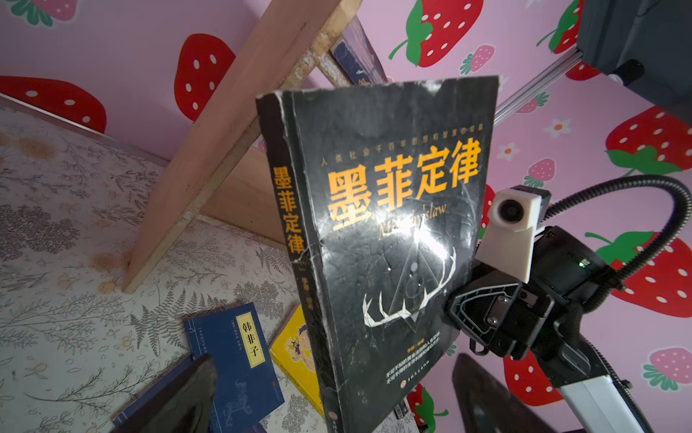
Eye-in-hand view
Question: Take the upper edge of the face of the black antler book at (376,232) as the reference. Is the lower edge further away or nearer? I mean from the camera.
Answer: further away

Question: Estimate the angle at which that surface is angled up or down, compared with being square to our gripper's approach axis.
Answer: up by 10°

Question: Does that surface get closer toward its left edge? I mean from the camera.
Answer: yes

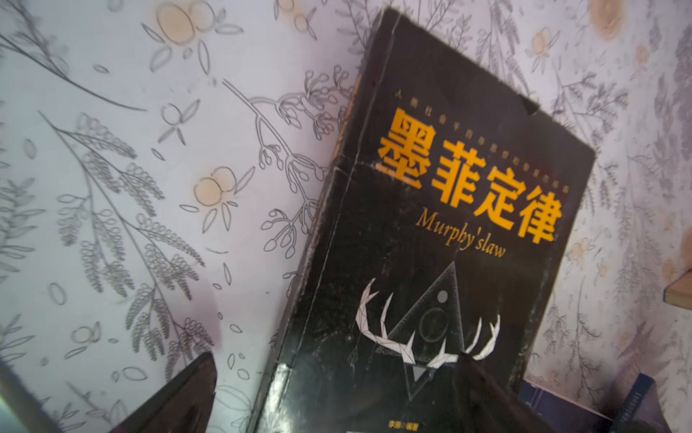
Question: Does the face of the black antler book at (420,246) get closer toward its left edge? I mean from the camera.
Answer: yes

